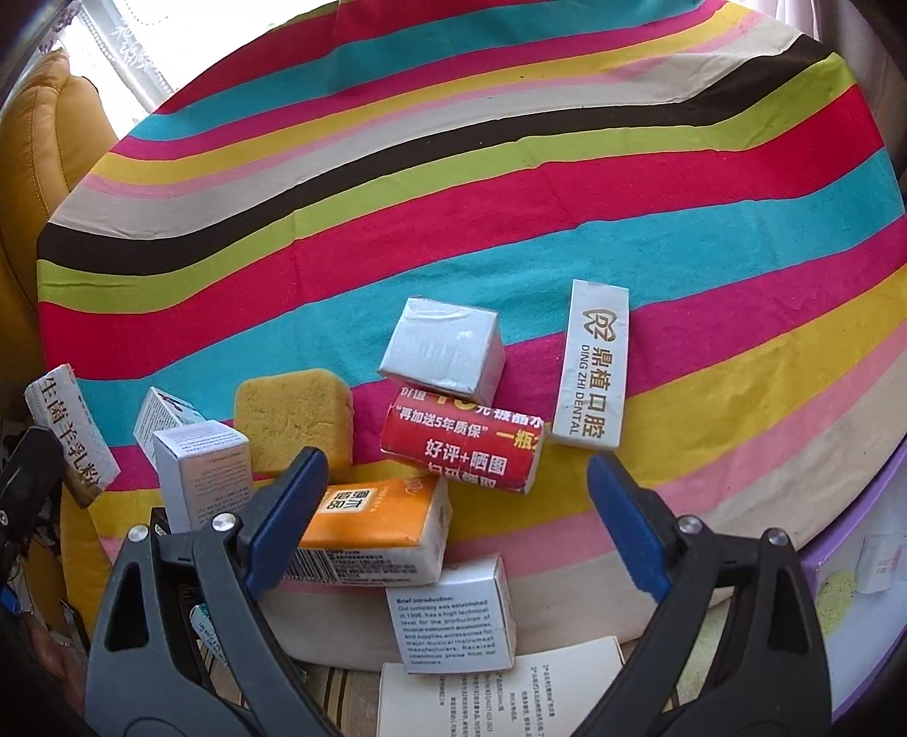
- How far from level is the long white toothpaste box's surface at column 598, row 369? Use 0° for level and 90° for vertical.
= 1°
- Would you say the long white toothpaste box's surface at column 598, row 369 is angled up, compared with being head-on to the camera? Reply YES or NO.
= YES
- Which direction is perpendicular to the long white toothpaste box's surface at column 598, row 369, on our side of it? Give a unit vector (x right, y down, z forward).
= [-0.17, -0.35, -0.92]
